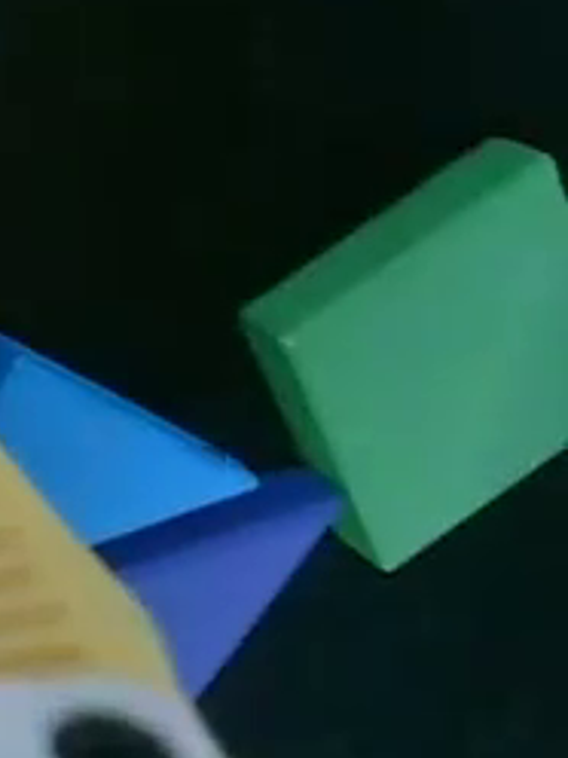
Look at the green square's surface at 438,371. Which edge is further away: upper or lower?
lower
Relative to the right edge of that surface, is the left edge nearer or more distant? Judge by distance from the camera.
nearer
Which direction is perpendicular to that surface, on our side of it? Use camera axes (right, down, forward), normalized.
(0.57, 0.39, -0.72)
